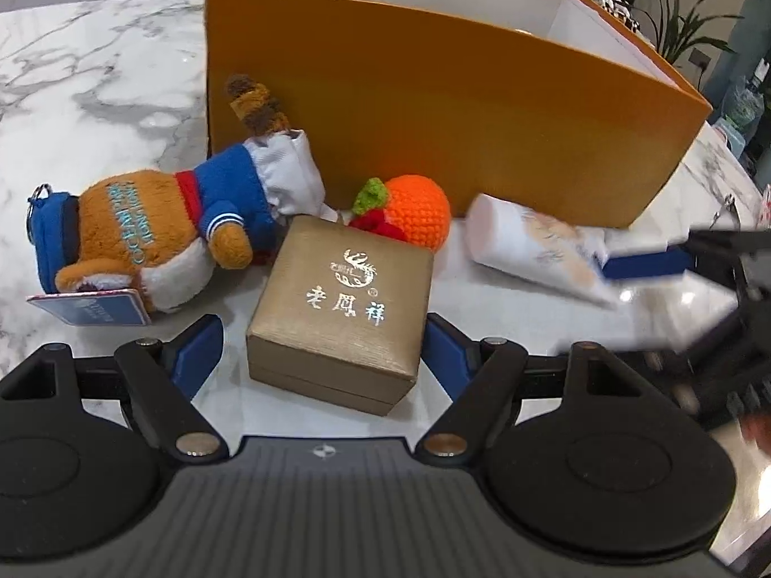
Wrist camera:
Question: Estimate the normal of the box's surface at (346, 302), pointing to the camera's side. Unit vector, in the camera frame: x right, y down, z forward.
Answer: (0.25, -0.51, -0.83)

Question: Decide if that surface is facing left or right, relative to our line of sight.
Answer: Right.

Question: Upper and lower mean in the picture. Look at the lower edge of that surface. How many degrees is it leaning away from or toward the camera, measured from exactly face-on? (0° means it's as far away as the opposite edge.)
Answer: 29° toward the camera.

